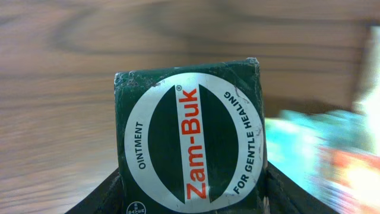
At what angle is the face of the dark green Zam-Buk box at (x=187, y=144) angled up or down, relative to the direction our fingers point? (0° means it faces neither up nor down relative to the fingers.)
up by 33°
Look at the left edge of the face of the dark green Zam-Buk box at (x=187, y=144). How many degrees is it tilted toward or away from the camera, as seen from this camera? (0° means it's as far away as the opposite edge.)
away by 4°
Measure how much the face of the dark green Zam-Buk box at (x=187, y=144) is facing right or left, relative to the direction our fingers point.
left by 4°
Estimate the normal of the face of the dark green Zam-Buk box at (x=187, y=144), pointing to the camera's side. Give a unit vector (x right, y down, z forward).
(-0.05, -0.14, -0.99)
